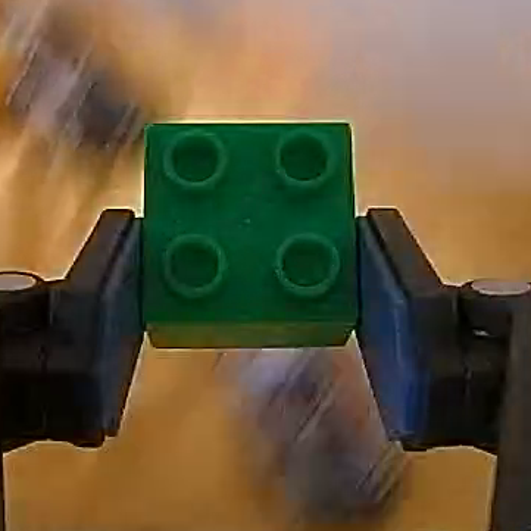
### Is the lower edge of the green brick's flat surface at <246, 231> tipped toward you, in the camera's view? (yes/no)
Yes

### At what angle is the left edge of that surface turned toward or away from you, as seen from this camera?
2 degrees toward me

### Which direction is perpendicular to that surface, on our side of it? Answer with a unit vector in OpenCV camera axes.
(0.06, -0.31, -0.95)

